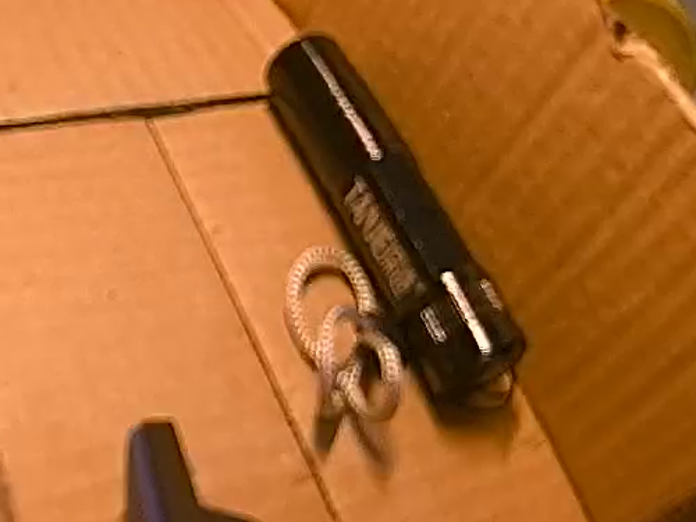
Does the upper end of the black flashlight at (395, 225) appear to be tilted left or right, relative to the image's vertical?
left

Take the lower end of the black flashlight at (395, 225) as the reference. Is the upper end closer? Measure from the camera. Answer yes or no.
no

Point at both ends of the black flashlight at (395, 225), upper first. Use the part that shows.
(287, 44) and (491, 413)

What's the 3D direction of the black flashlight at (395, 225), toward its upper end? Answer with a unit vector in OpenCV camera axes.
[-0.42, -0.80, 0.43]

